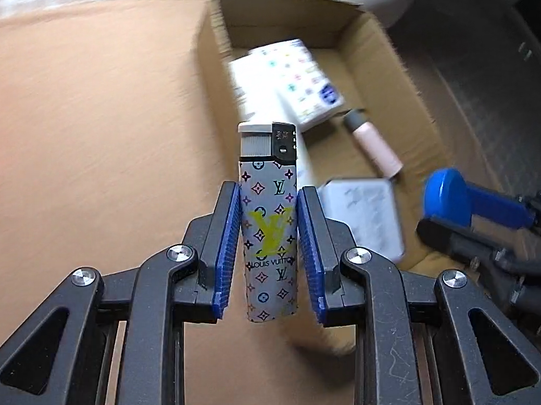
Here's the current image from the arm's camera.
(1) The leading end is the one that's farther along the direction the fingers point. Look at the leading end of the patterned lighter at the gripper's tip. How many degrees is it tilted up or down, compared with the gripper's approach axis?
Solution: up by 69 degrees
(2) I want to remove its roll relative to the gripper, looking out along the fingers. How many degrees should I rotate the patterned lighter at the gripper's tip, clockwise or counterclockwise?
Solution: turn it clockwise by 3 degrees
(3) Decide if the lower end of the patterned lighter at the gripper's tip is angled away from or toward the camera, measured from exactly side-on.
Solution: away from the camera
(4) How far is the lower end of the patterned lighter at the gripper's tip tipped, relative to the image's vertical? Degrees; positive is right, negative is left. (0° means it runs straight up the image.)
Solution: 2
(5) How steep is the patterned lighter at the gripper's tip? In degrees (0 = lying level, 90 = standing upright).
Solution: 24 degrees
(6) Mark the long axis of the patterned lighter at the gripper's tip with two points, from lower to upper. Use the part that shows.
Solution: (x=274, y=322) and (x=266, y=122)
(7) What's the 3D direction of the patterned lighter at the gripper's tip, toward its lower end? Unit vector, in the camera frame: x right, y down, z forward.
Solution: [0.04, 0.98, 0.20]
